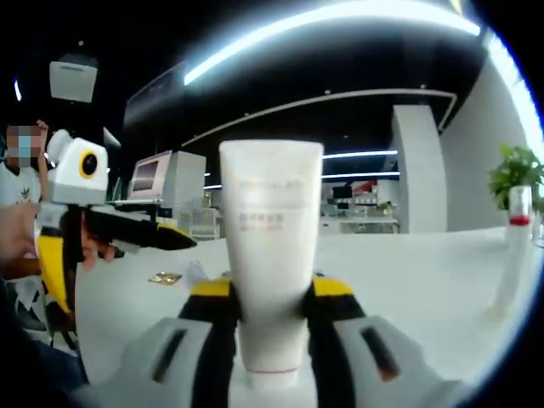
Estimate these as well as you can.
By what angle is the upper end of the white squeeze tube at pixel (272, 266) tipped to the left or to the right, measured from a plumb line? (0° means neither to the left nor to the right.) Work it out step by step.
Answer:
Ends: upper (270, 139); lower (273, 388)
Axis, lower to upper (right, down, forward): x=-0.01, y=-1.00, z=-0.03
Up: x=0.00, y=-1.00, z=0.02
Result: left by 1°
